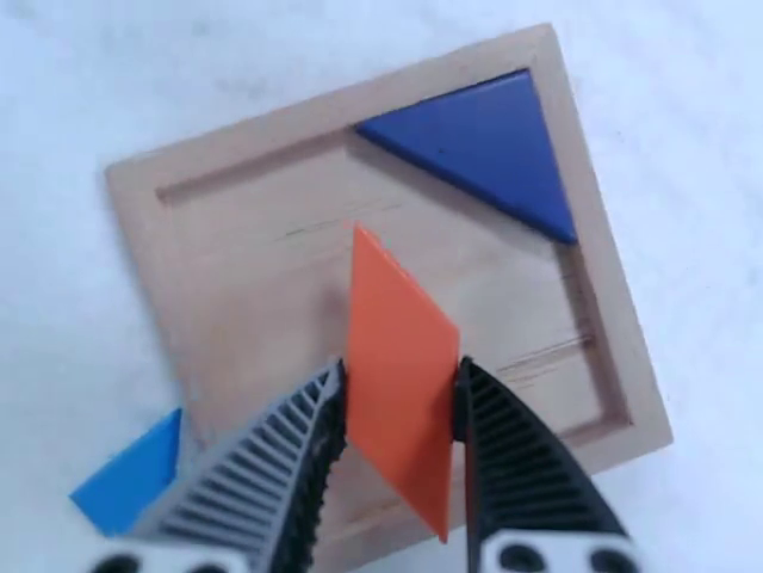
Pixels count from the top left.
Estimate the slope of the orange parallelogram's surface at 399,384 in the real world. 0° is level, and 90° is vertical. 9°
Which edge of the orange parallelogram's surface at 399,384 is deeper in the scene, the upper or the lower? Lower
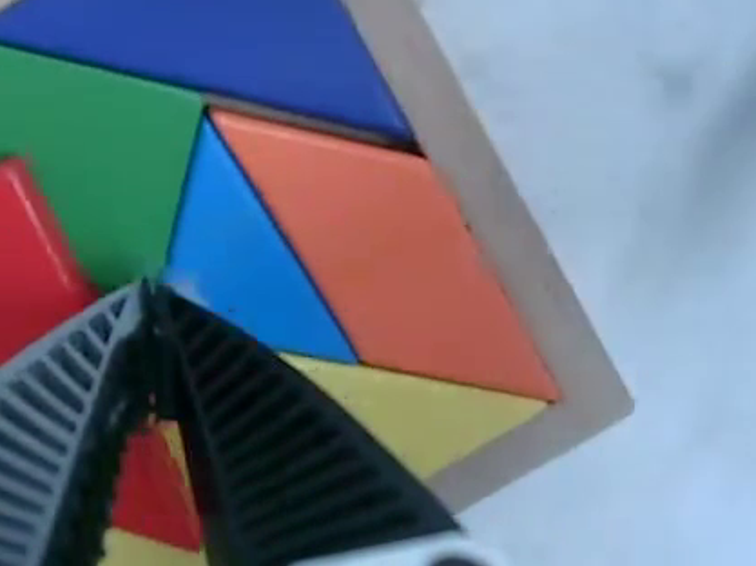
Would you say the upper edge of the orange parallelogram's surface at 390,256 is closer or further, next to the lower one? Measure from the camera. Closer
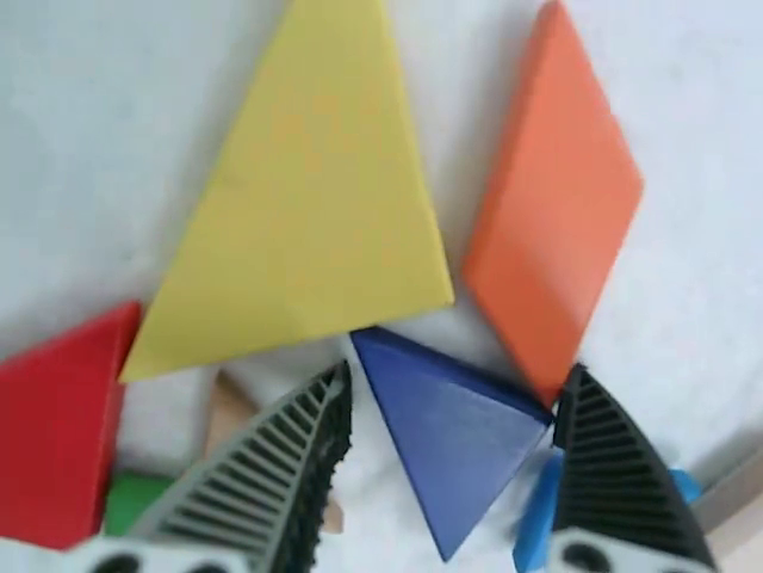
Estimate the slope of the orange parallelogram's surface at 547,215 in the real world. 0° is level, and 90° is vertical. 13°
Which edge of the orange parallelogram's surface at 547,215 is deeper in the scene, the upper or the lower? Lower
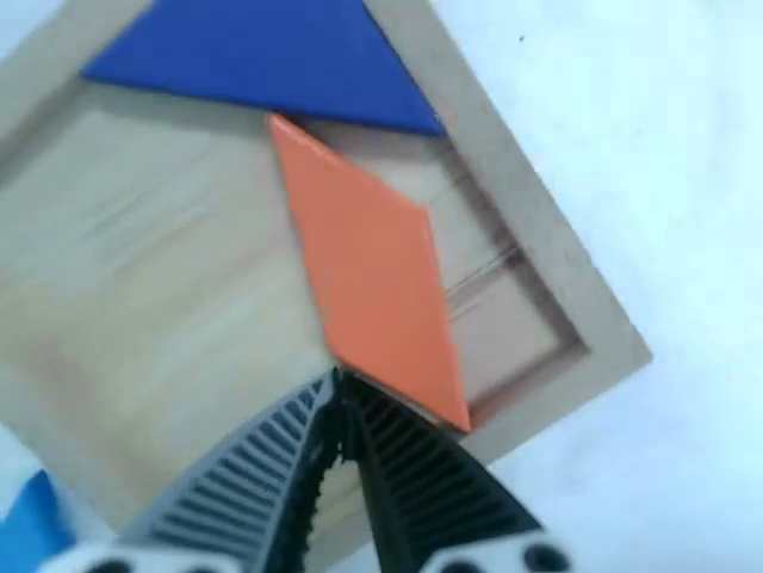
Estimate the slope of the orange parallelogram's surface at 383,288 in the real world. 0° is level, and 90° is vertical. 3°
